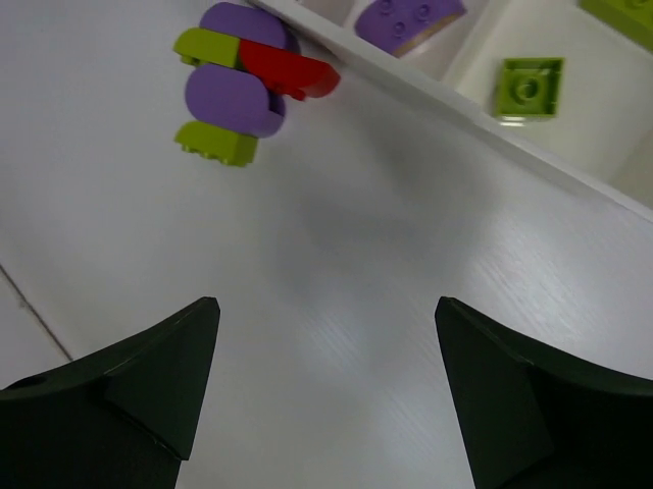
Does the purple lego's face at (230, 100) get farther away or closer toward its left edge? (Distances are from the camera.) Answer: Farther away
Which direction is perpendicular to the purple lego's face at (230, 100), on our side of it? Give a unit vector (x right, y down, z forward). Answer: (-0.27, 0.14, -0.95)
